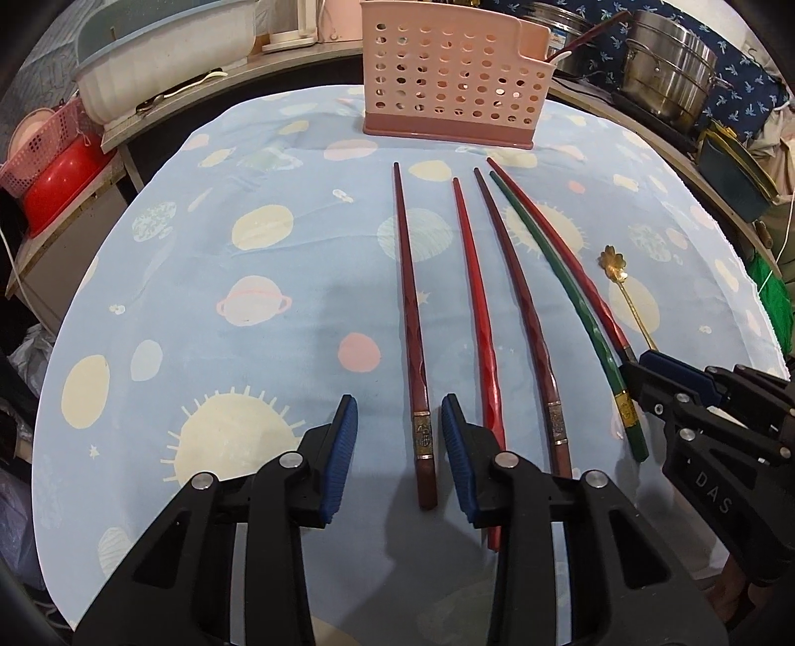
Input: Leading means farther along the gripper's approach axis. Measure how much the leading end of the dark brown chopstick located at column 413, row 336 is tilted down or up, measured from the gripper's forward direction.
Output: 42 degrees up.
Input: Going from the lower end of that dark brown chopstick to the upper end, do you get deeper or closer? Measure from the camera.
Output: Deeper.
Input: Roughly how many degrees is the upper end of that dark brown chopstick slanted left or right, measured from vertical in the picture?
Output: 5 degrees left.
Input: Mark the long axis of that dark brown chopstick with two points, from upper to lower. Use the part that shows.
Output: column 395, row 162 and column 427, row 510
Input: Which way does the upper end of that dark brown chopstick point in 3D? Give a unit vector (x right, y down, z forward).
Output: x=-0.05, y=-0.85, z=0.53
